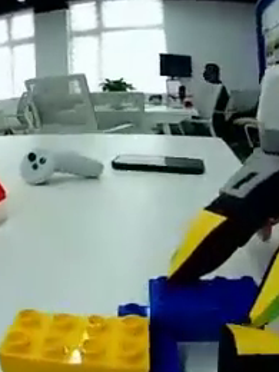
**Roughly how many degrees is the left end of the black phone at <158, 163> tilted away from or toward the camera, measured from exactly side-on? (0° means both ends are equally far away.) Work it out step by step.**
Ends: left <112, 161>; right <204, 166>
Axis, right to left (right, down, forward): (-0.99, -0.07, 0.12)
Result: 3° away from the camera.

